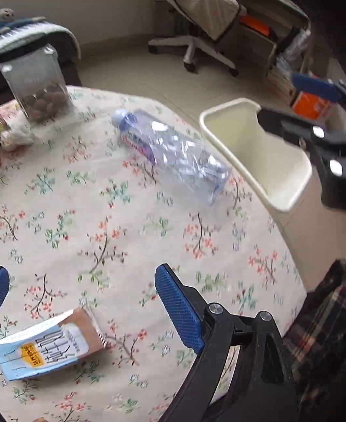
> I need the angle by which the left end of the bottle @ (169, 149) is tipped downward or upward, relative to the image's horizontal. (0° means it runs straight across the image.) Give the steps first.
Ends: left (112, 114); right (222, 190)
Result: Upward by 35°.
